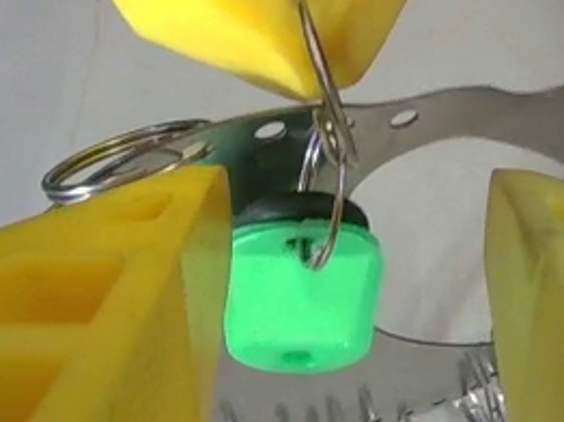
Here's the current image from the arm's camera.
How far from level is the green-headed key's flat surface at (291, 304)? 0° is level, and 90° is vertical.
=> 60 degrees.
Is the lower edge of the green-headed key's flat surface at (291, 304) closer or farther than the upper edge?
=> Farther.
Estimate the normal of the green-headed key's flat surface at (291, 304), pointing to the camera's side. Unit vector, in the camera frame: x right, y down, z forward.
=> x=0.07, y=0.57, z=-0.82
